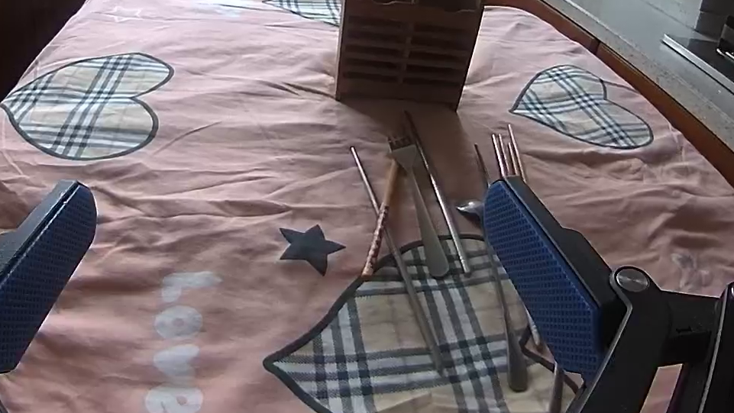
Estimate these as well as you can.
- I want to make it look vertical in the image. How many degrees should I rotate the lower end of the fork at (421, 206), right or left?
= turn it 15° left
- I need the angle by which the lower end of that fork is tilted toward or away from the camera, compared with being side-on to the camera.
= 45° toward the camera
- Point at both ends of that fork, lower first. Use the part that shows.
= (440, 278) and (400, 135)
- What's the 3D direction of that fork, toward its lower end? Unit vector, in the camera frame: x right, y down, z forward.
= (0.11, 0.70, -0.71)
